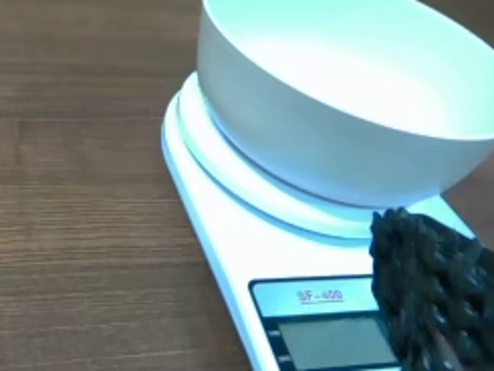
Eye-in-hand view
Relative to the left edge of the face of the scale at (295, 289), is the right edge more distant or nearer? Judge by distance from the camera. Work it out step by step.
Normal (right, down, forward): x=0.34, y=-0.66, z=-0.67
Result: more distant
